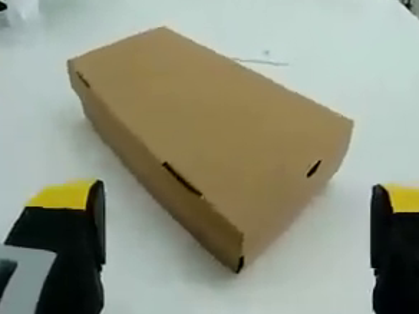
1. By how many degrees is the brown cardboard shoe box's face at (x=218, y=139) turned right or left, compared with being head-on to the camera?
2° right
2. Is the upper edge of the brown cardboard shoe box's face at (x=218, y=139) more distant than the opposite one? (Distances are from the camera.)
Yes
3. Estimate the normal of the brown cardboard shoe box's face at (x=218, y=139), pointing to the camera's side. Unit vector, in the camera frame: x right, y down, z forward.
[0.01, -0.68, -0.73]
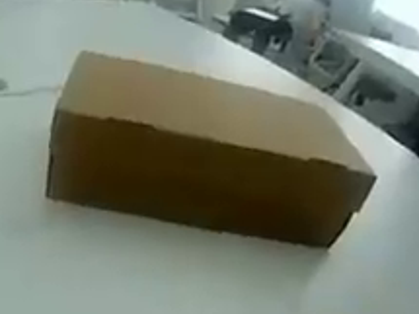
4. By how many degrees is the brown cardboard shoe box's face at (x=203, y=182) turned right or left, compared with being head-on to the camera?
7° right
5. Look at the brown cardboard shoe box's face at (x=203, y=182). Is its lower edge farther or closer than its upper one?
Farther
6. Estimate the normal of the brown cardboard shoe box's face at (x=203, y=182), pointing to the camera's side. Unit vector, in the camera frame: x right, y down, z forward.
[0.12, 0.56, -0.82]
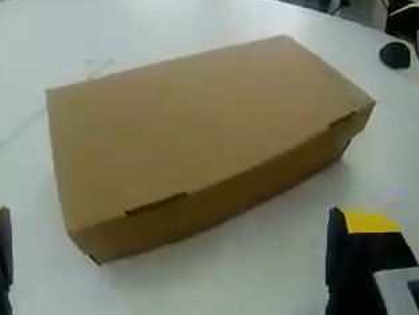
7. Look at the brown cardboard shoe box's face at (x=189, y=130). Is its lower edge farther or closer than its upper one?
Closer
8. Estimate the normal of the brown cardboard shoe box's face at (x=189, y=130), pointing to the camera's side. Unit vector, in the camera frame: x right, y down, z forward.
[0.07, -0.62, -0.78]
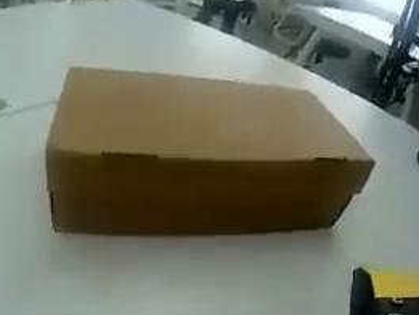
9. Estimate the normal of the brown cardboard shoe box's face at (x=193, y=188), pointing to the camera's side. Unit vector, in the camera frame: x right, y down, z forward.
[0.23, 0.63, -0.74]
